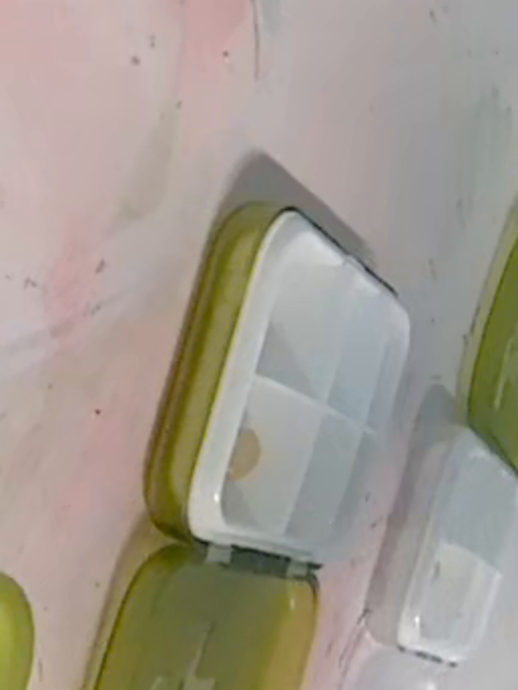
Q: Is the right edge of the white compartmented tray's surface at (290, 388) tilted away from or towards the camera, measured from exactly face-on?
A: Away
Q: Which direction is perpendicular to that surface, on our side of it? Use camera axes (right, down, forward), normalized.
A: x=0.81, y=0.20, z=-0.56
